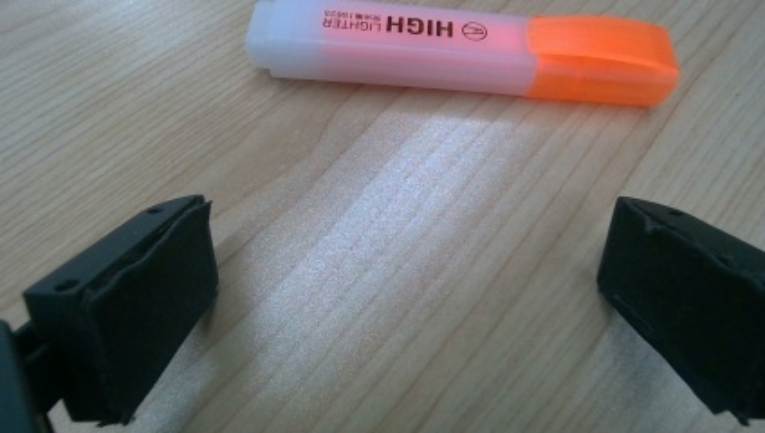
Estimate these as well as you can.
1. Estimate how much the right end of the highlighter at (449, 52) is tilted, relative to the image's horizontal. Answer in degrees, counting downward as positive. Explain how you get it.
Ends: right (682, 66); left (245, 41)
Result: 3
